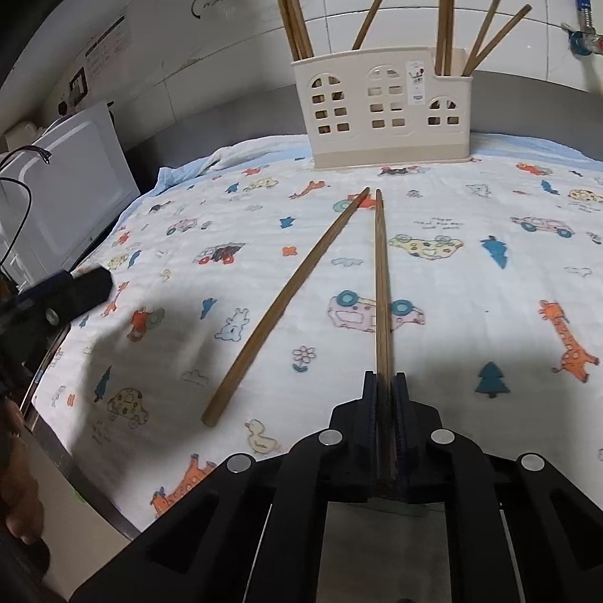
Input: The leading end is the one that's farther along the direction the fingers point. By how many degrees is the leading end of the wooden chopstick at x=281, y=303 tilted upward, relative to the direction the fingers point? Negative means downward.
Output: 36
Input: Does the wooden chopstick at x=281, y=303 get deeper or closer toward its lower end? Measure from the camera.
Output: Closer.
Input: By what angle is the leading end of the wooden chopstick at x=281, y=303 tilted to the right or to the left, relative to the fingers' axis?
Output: 23 degrees to the right.
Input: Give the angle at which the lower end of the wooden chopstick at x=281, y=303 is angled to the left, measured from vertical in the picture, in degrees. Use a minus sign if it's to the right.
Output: 34
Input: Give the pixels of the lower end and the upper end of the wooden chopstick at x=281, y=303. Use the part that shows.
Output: x=206, y=425 and x=368, y=188
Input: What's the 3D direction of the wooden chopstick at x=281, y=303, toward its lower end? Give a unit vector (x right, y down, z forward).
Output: x=-0.47, y=0.72, z=-0.51
